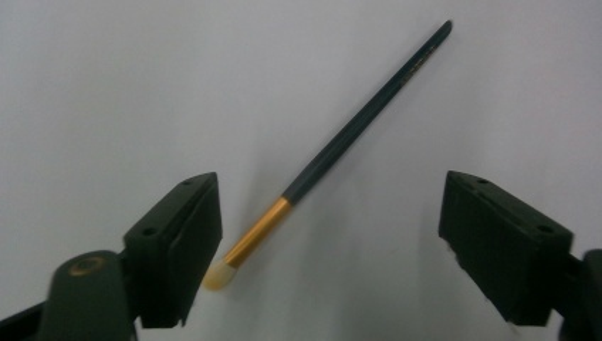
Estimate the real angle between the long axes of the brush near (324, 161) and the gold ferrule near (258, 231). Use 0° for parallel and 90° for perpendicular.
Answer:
4°
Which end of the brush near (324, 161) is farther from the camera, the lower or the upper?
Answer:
Upper
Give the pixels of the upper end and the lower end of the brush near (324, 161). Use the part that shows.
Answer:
(452, 23) and (206, 288)
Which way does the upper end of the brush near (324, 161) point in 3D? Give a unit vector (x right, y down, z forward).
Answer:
(0.68, -0.73, 0.07)
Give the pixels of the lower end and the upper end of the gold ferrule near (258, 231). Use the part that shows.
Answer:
(228, 264) and (287, 200)
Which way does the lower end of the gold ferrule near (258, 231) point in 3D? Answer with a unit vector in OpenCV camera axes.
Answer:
(-0.68, 0.74, 0.00)
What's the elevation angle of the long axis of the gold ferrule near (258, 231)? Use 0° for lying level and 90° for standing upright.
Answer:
3°
